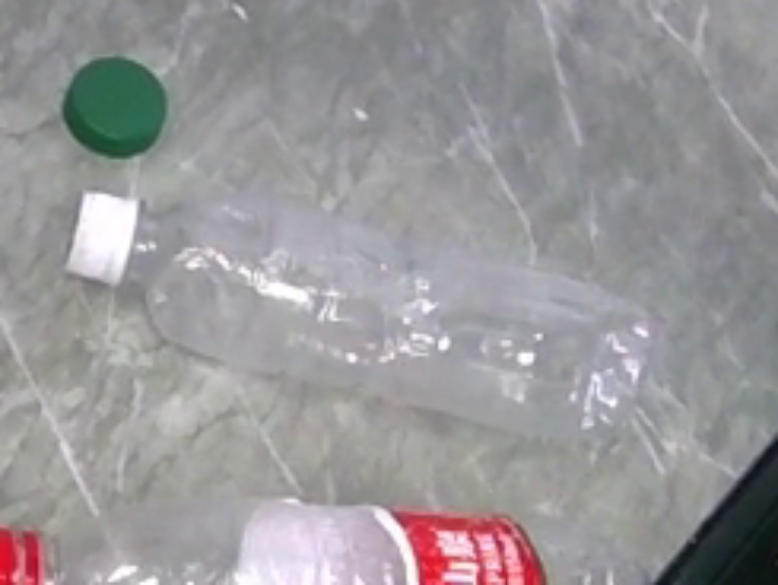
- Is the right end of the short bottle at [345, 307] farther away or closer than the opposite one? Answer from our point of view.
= farther away
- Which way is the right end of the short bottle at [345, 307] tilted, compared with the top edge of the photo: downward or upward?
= down
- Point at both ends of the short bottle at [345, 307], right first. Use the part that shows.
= [643, 383] and [73, 238]
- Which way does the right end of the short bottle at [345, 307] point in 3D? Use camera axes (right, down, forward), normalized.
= [0.93, 0.27, 0.25]
